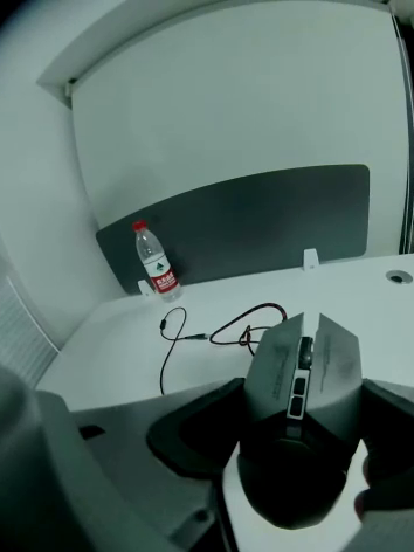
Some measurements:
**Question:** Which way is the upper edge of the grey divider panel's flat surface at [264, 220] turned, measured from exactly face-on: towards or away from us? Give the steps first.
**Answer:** Normal (right, down, forward): (-0.33, 0.53, -0.78)
Result: towards

